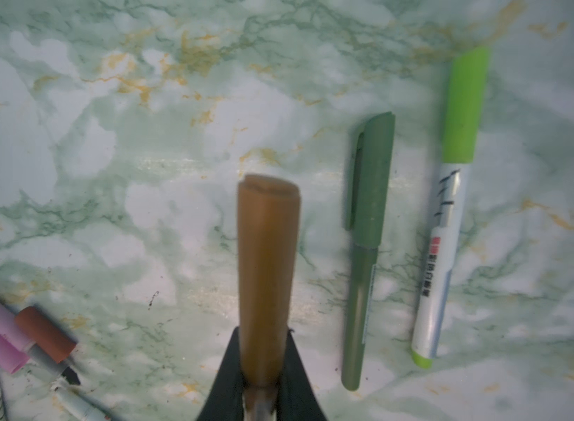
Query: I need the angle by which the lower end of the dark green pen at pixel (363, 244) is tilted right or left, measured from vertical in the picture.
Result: 5 deg left
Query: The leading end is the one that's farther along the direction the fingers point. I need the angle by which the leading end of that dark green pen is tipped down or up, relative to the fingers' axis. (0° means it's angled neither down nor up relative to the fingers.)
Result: 75 deg up
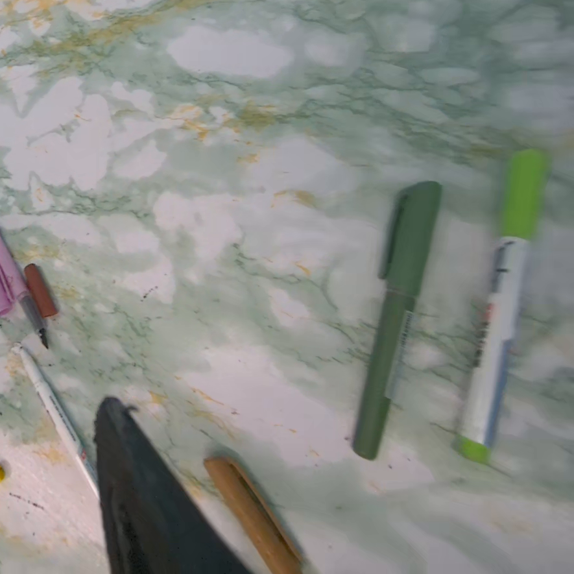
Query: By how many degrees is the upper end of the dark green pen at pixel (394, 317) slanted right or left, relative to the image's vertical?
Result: 11 deg right
